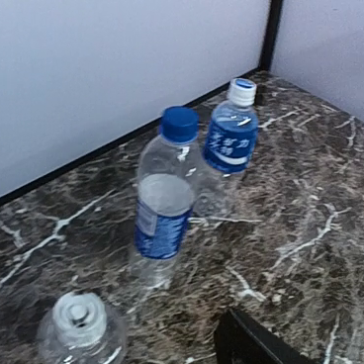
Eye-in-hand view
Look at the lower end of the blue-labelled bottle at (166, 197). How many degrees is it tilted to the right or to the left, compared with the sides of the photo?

10° left

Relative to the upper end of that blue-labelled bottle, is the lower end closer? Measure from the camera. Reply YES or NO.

NO

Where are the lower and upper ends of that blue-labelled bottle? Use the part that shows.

(147, 286) and (180, 106)

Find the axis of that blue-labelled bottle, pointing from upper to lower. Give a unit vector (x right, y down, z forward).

[-0.16, 0.78, 0.61]

